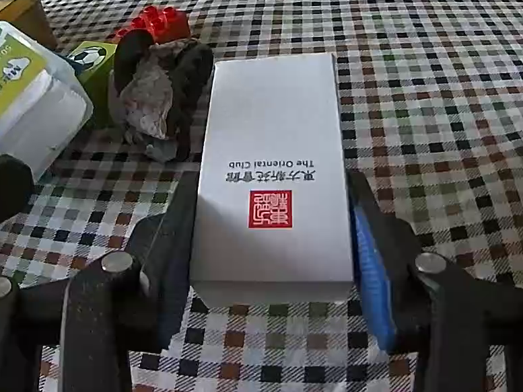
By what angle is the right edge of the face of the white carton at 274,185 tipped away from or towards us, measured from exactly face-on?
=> towards us by 7°
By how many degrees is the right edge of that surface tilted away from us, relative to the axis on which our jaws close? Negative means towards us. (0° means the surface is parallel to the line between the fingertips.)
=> -7
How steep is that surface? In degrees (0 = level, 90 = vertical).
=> 11°
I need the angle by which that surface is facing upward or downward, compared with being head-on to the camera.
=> upward by 27°
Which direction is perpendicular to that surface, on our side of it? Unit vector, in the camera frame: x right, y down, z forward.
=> [-0.13, -0.43, -0.89]
